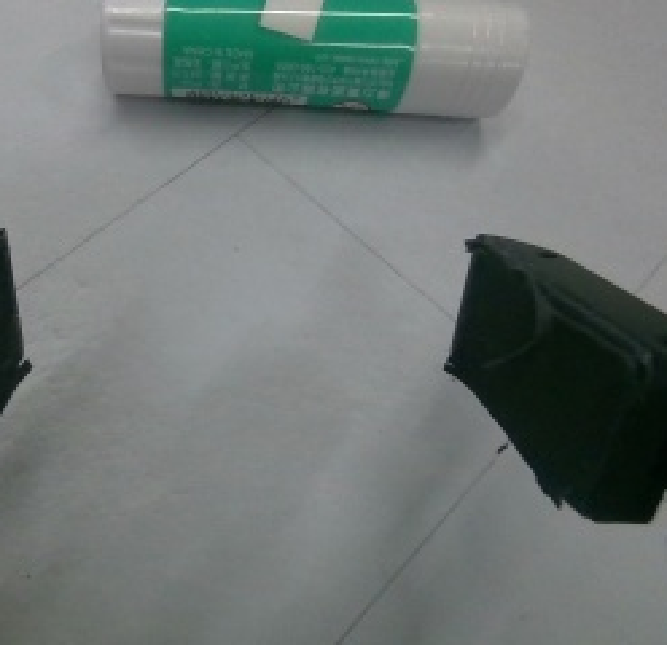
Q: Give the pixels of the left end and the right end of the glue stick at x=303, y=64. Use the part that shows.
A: x=103, y=58 and x=523, y=71
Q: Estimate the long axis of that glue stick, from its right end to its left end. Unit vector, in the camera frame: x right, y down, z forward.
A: (-0.98, -0.05, -0.18)
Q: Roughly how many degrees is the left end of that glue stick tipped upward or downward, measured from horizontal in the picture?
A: Up by 2°
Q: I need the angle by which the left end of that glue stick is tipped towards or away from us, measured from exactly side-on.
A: Towards by 6°
